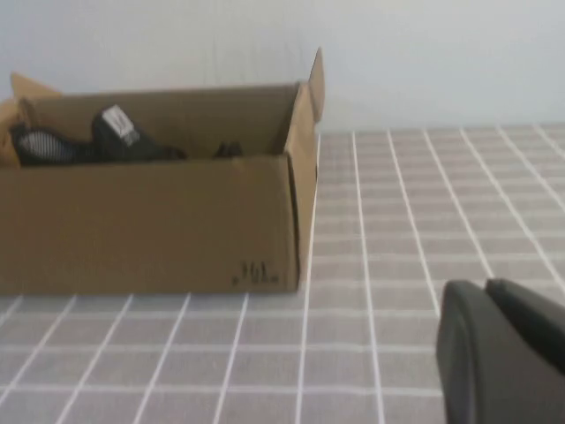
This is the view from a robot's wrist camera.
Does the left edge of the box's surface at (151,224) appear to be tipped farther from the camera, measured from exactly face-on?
Yes.

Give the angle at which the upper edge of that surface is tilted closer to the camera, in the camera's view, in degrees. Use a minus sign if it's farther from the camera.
35

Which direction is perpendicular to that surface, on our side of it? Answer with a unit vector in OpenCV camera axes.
[-0.08, 0.53, -0.85]

